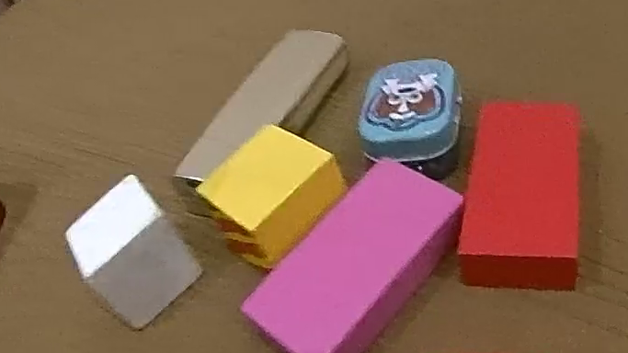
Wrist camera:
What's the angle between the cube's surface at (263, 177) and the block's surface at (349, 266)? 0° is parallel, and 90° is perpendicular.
1°

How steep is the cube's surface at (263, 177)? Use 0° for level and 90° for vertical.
3°

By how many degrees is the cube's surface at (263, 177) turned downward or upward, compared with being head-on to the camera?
up by 44°

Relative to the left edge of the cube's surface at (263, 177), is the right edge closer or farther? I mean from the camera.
closer

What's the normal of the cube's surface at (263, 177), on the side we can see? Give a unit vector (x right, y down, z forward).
[-0.31, -0.64, -0.70]

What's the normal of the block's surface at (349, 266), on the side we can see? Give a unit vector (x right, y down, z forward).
[-0.30, -0.65, -0.70]

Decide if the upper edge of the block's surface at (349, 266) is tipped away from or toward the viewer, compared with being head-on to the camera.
away

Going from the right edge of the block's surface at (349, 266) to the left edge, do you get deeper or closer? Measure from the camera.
deeper

